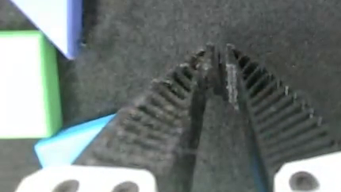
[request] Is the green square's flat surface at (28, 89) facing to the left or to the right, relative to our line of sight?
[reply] to the left
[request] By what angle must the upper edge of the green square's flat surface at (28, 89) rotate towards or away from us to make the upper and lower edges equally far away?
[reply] turn it 17 deg away from us
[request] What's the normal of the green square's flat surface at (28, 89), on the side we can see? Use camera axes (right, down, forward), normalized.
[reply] x=-0.19, y=0.30, z=-0.93
